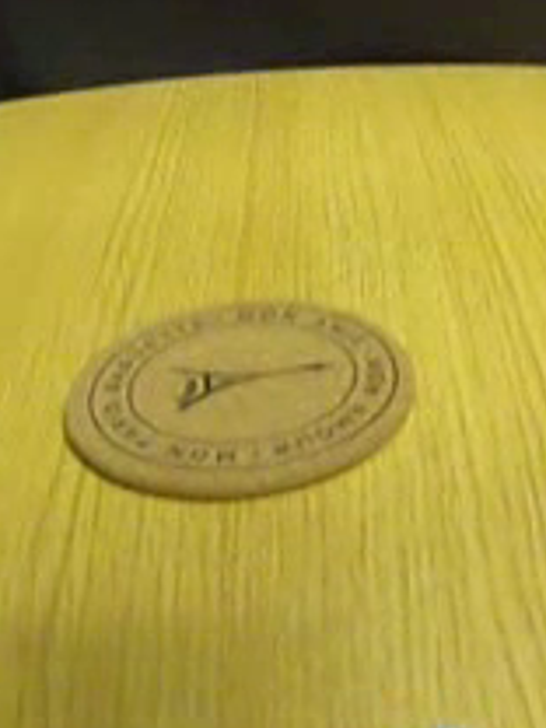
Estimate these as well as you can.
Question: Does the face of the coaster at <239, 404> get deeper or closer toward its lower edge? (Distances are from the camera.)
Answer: closer

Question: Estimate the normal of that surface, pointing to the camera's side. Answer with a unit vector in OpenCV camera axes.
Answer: [-0.07, -0.83, -0.55]

